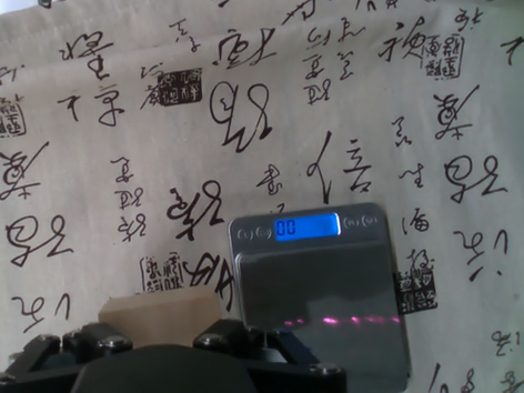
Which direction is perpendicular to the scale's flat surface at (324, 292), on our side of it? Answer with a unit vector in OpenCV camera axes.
x=0.20, y=-0.07, z=-0.98

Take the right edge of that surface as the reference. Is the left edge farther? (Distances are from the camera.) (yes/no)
No.

